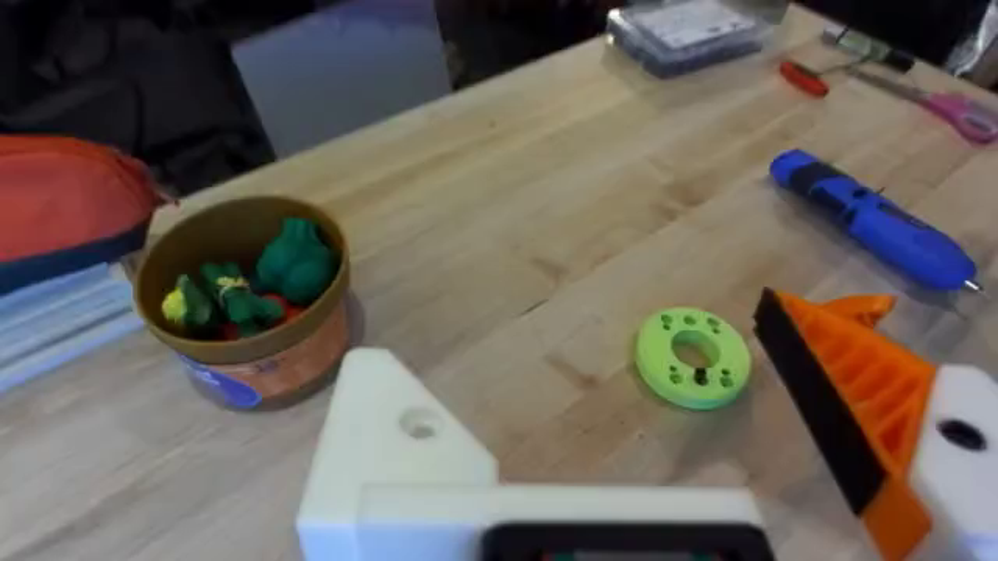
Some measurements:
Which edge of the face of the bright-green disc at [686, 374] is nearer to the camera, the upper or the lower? the lower edge
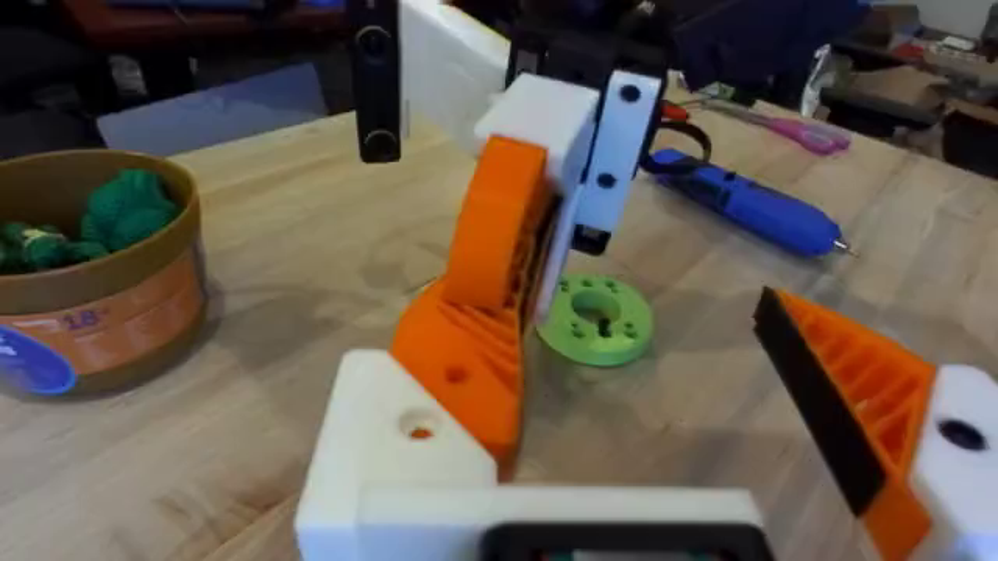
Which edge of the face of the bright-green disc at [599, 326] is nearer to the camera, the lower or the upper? the lower edge
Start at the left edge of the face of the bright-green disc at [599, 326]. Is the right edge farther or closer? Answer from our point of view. farther
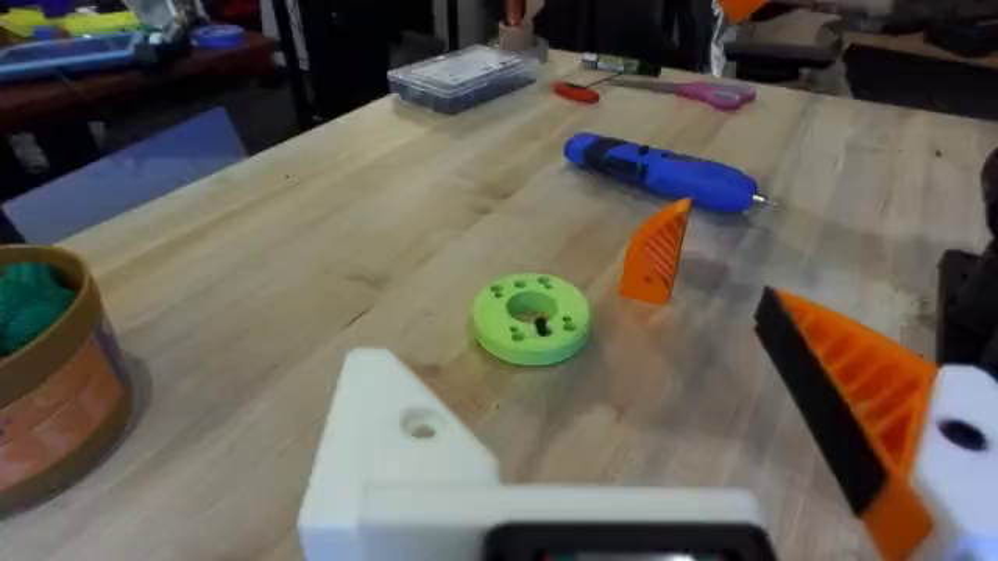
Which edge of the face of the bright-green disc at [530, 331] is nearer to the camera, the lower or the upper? the lower edge
